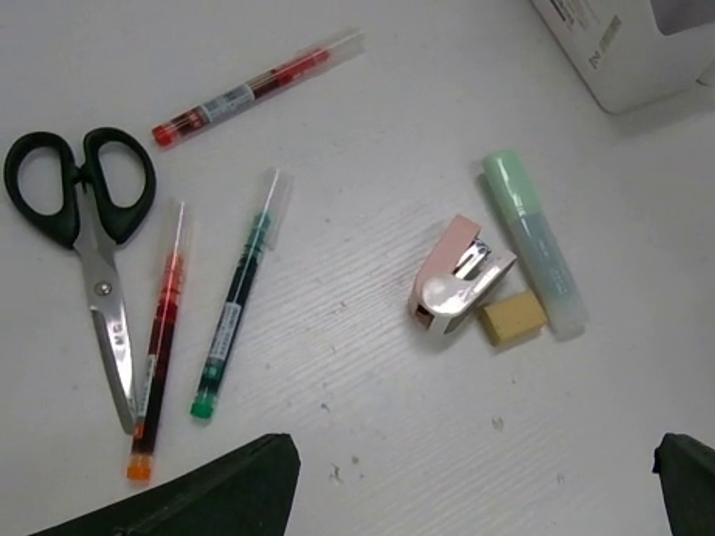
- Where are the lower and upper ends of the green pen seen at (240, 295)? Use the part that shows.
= (196, 418) and (284, 172)
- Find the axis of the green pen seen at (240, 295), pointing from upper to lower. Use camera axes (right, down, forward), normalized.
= [-0.24, 0.83, -0.49]
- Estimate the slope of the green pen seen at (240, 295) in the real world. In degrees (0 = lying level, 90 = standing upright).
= 3°
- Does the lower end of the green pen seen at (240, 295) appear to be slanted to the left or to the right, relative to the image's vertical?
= left
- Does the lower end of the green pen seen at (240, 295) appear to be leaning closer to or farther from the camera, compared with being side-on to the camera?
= closer
